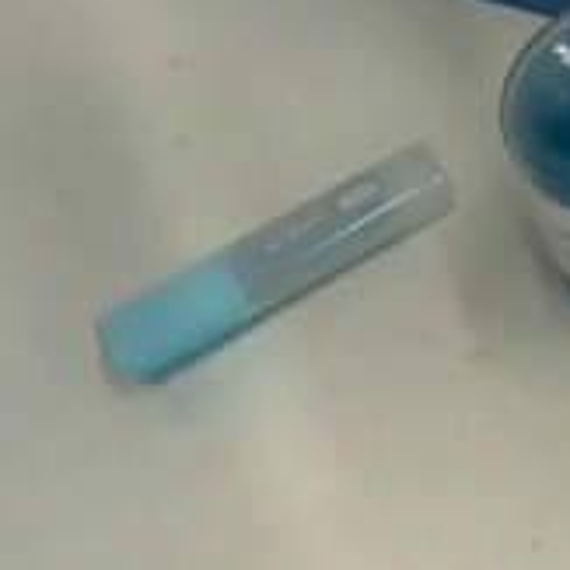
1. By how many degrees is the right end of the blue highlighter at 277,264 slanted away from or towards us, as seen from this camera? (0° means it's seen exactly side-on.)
towards by 1°
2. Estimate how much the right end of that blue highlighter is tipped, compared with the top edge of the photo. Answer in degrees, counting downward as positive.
-30
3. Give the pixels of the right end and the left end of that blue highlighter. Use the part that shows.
444,170 and 107,361
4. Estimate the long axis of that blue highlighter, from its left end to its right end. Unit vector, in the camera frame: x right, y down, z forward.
x=0.86, y=-0.51, z=-0.03
